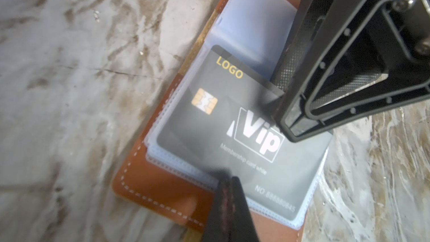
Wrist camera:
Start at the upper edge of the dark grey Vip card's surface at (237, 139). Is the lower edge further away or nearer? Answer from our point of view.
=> further away
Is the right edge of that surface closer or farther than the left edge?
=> farther
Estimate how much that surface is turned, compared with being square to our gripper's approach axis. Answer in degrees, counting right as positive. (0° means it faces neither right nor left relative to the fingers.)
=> 16
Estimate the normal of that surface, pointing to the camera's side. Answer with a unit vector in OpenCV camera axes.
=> (0.18, 0.12, -0.98)
